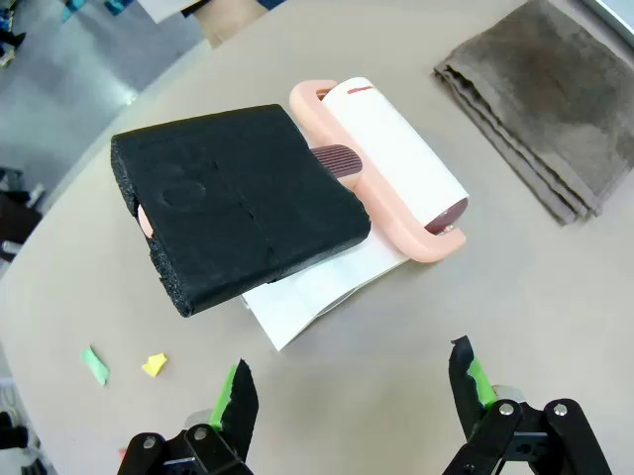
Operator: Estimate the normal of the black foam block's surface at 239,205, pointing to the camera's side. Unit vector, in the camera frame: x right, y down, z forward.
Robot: [0.40, -0.51, -0.76]
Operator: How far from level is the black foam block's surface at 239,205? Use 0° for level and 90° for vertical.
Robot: 41°
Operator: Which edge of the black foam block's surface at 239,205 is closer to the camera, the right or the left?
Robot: The left edge
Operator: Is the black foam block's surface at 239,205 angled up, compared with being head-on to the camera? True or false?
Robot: True
